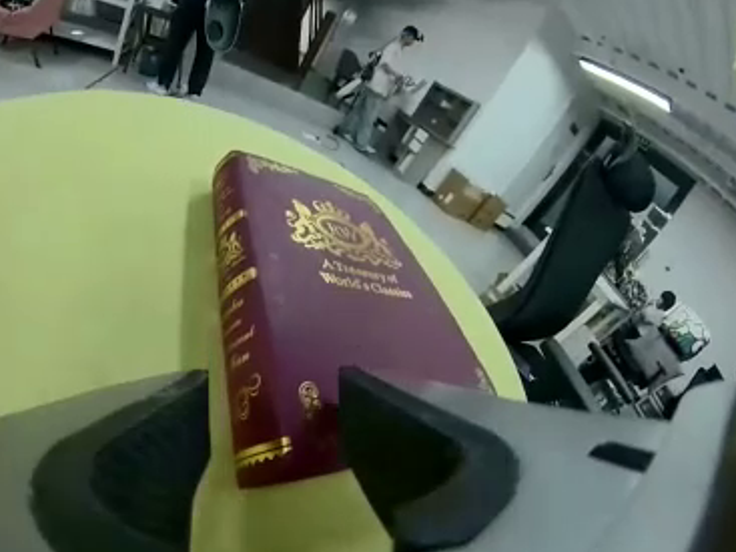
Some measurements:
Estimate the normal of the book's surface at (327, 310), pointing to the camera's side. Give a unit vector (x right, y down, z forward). (0.59, -0.62, -0.51)
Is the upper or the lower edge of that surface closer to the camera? lower
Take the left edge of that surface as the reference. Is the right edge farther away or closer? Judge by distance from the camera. farther away
